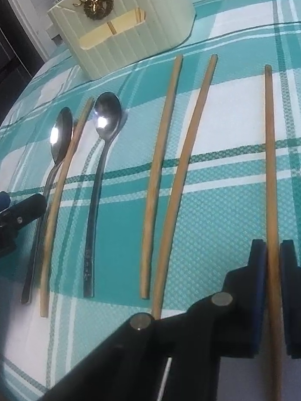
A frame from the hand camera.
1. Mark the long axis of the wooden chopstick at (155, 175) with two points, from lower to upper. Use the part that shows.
(145, 298) and (182, 55)
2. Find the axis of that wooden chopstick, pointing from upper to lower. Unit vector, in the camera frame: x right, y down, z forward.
(-0.12, 0.87, -0.48)
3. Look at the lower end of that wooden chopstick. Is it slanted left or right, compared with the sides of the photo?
left
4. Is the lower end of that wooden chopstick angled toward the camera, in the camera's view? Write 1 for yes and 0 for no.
1
